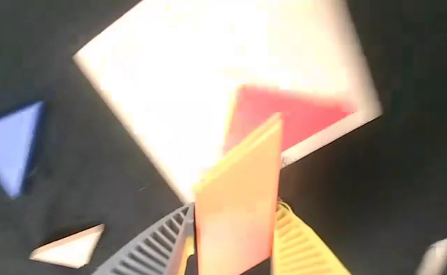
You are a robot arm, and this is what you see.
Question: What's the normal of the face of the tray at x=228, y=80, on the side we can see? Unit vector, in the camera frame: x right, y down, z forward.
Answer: [-0.01, 0.41, -0.91]

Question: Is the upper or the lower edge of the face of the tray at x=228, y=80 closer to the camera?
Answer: The upper edge

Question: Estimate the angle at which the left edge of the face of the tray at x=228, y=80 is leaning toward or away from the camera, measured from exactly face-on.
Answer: 0°

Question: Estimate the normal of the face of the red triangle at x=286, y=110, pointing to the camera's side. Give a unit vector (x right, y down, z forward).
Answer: [0.00, 0.41, -0.91]

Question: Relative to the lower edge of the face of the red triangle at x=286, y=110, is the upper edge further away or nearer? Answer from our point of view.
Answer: Nearer

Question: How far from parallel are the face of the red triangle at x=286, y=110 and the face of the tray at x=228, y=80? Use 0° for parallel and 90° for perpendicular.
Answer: 0°

